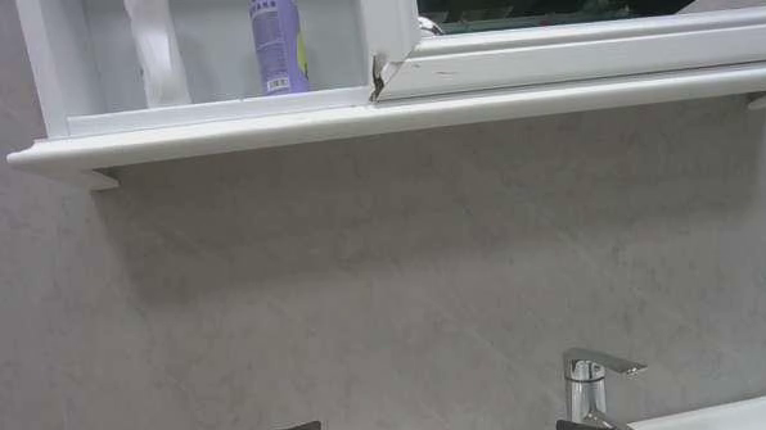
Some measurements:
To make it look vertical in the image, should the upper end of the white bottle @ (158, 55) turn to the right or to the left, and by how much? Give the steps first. Ends: upper (144, 0); lower (171, 105)
Result: turn it to the right by 15°
